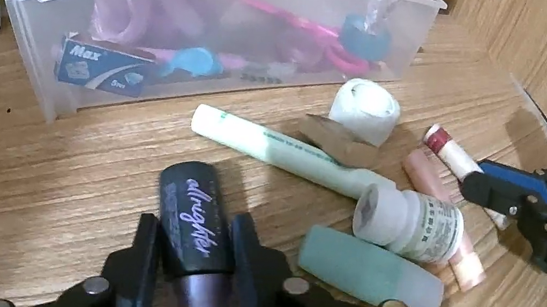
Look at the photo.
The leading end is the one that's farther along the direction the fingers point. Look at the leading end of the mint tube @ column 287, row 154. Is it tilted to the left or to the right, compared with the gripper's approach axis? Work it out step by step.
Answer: Ends: left column 193, row 113; right column 380, row 196
Axis, right to left (right, down, forward): [-0.91, -0.40, 0.07]
Fingers: [-0.23, -0.30, 0.93]
Result: to the left
